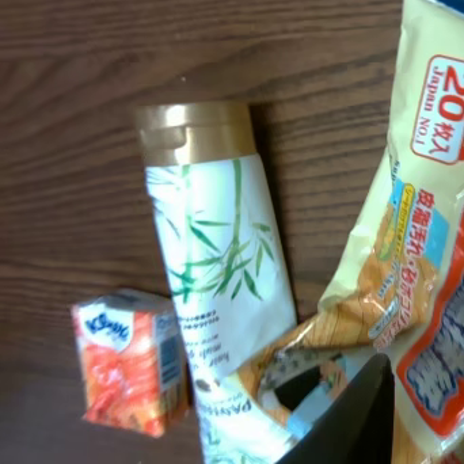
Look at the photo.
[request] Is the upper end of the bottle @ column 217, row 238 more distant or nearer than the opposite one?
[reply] nearer
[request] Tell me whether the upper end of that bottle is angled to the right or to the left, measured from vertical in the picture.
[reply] to the left
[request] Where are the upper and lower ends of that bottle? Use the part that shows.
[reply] column 186, row 103 and column 249, row 369
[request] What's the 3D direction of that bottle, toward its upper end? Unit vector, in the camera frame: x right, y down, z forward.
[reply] (-0.21, -0.95, -0.24)
